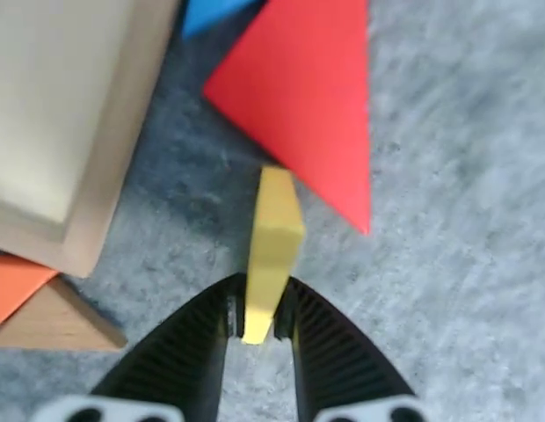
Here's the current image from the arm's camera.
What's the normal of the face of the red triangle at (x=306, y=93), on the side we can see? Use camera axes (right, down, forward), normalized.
[-0.06, 0.32, -0.95]
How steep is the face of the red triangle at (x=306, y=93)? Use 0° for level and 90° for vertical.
2 deg.
